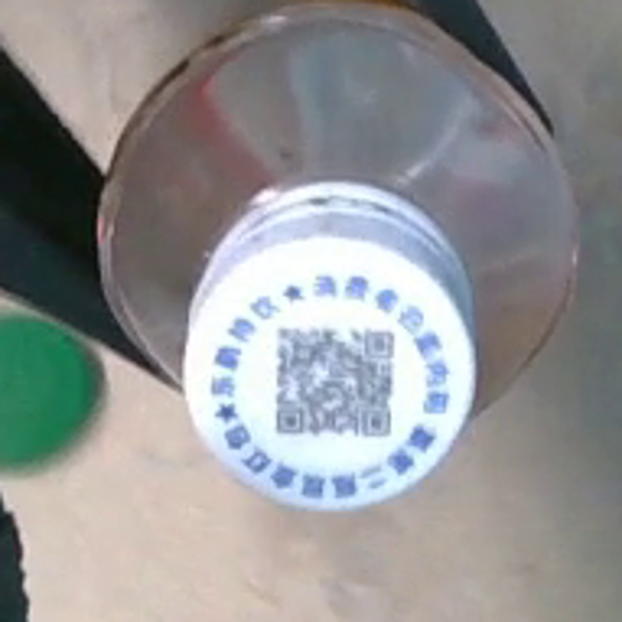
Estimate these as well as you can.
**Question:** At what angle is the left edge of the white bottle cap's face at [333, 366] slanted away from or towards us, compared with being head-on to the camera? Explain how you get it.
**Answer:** Normal (right, down, forward): (0.00, 0.30, -0.95)
Result: Towards us by 1°

